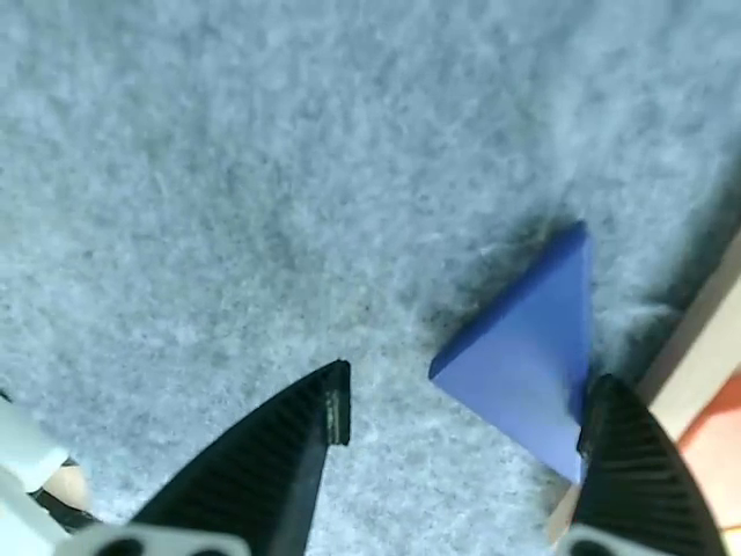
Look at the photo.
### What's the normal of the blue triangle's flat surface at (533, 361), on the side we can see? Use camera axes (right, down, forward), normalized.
(-0.22, 0.48, -0.85)

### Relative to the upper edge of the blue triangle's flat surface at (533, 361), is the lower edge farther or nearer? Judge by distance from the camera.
Farther

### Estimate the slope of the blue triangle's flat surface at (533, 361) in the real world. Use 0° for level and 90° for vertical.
2°

